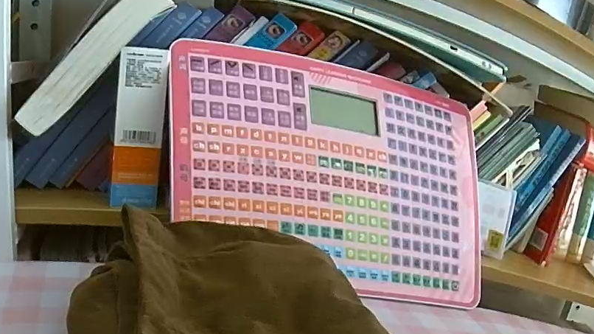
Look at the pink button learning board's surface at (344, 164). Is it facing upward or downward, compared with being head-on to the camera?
Upward
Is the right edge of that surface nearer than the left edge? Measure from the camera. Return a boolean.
False
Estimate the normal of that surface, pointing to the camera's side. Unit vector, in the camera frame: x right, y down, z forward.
x=0.42, y=-0.24, z=-0.88
